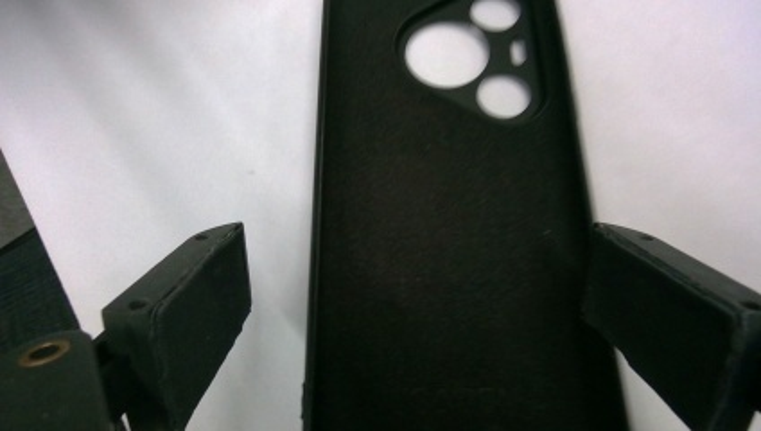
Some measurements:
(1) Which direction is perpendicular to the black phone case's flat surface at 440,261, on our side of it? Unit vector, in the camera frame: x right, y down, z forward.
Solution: x=-0.02, y=-0.26, z=-0.97
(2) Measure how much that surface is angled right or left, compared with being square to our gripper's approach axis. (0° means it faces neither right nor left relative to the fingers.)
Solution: 2 degrees left.
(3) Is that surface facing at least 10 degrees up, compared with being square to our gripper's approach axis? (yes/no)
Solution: Yes.
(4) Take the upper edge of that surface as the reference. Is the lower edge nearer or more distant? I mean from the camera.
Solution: Nearer.
